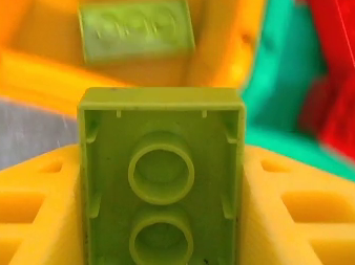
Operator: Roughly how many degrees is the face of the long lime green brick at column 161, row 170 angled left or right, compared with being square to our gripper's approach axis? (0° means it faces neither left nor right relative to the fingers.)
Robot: 1 degree right
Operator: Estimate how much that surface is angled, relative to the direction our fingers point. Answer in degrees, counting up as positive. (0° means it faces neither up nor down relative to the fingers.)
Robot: 22
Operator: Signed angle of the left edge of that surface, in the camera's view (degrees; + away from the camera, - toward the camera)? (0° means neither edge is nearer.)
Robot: 0
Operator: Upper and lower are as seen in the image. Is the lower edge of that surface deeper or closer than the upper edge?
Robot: Deeper
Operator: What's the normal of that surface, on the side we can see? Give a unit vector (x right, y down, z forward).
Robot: x=0.04, y=0.33, z=-0.94
